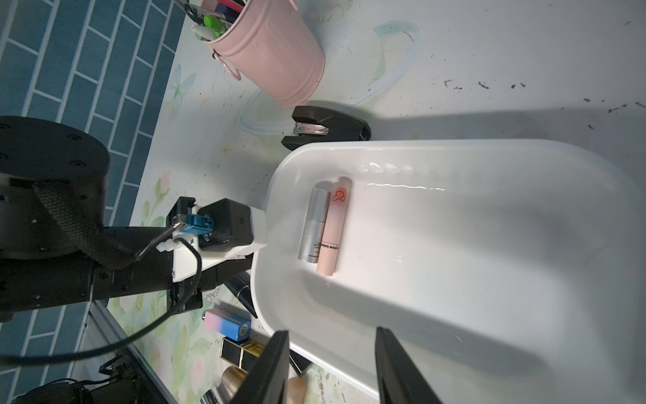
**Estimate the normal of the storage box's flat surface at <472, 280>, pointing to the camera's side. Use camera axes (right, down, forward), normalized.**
[-0.51, -0.20, -0.84]

